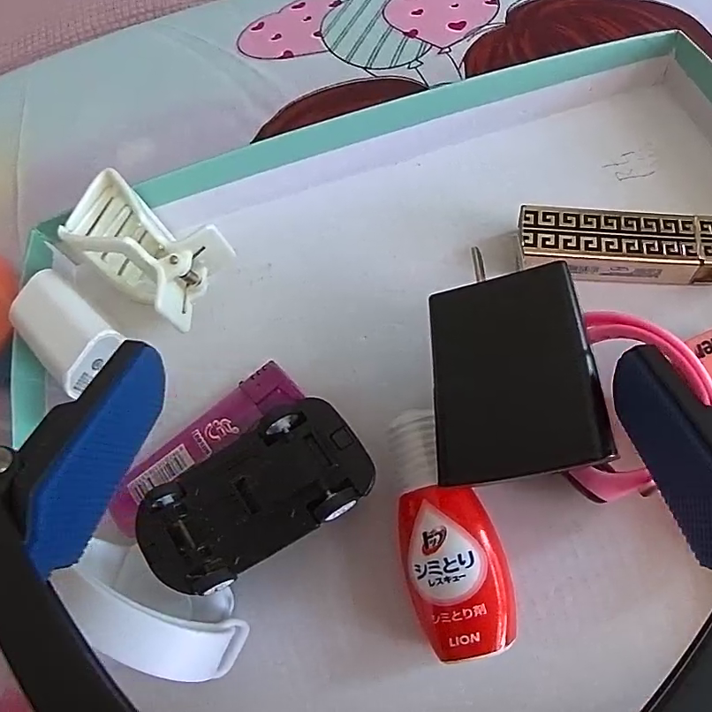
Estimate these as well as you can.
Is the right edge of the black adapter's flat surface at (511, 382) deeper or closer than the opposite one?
closer

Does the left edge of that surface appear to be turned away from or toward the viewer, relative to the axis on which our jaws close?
away

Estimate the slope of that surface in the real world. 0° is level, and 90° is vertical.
16°

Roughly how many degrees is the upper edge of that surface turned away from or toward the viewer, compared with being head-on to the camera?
away by 10°

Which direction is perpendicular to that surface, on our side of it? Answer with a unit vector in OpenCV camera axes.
[-0.42, -0.24, -0.87]

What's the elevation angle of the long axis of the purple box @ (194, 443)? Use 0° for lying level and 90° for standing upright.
2°

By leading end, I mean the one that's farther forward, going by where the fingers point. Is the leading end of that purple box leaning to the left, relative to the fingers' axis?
no

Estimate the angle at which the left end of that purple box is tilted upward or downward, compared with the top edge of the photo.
down by 38°

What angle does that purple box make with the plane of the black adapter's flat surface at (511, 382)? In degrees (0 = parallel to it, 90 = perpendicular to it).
13°

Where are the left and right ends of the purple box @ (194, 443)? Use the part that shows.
(103, 512) and (285, 370)

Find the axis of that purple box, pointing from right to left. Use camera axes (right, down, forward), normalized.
[-0.75, 0.65, -0.07]

